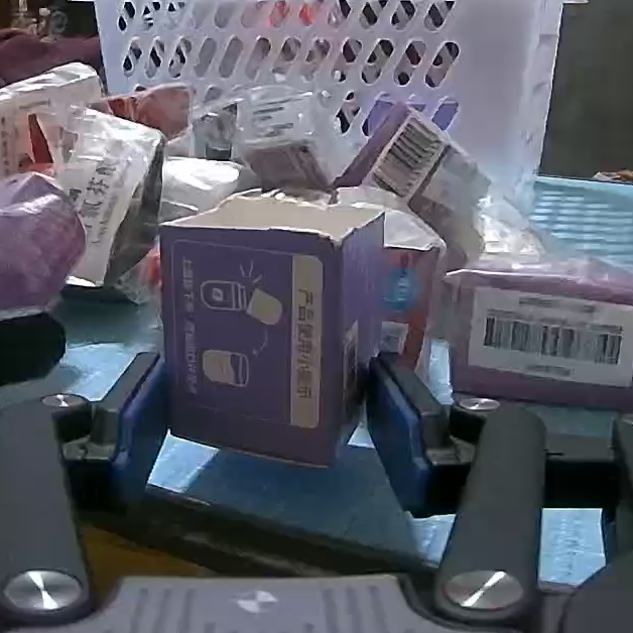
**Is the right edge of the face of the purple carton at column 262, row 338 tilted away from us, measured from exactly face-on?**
no

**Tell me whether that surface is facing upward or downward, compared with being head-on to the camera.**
down

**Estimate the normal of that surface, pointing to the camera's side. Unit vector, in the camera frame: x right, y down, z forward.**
x=-0.29, y=0.16, z=-0.94

